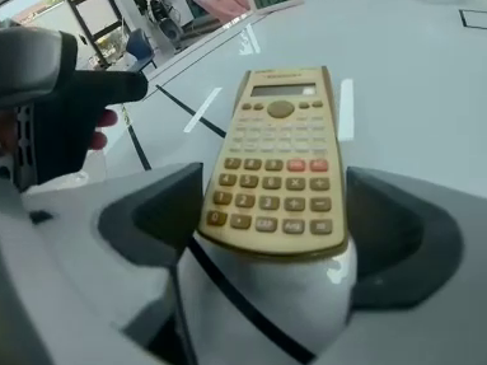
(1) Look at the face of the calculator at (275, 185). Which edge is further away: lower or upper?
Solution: the upper edge
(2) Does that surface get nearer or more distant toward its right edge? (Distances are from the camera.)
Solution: nearer
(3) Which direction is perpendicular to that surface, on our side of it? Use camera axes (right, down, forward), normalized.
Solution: x=-0.32, y=-0.39, z=-0.86
